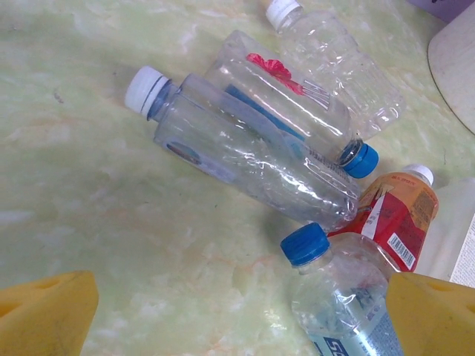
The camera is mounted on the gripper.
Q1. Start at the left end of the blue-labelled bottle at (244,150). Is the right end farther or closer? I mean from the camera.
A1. farther

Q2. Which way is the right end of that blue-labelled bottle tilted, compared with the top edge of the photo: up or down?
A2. down

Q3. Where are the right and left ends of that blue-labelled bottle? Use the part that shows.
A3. (353,218) and (132,80)

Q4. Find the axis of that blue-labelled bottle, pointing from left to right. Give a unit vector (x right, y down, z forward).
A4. (0.84, 0.51, 0.18)

